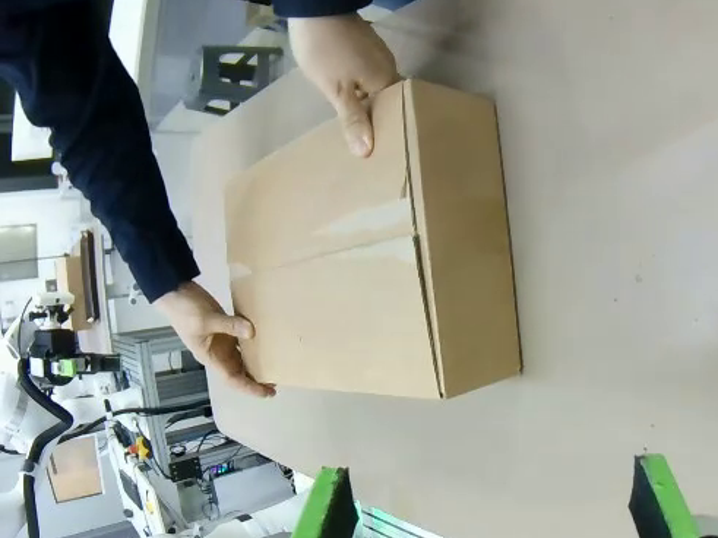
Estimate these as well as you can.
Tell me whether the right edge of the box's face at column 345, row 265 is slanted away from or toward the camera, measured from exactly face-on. Toward the camera
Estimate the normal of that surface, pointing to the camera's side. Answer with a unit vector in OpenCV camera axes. x=-0.80, y=0.08, z=-0.60
